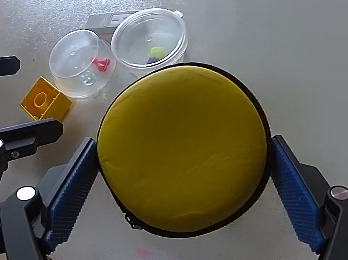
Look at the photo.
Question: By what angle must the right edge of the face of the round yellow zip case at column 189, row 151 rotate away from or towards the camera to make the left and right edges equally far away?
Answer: Turn it 5° away from the camera.

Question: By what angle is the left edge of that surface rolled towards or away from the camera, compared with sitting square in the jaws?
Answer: 6° away from the camera.

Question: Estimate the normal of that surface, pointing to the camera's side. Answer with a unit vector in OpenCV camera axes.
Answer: (-0.13, -0.22, -0.97)

